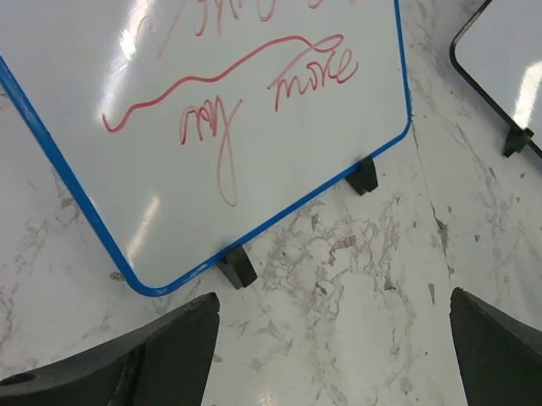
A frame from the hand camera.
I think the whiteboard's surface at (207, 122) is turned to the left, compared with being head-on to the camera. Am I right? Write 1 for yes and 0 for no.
0

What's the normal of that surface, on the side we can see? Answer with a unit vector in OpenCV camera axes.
x=0.61, y=0.16, z=-0.78

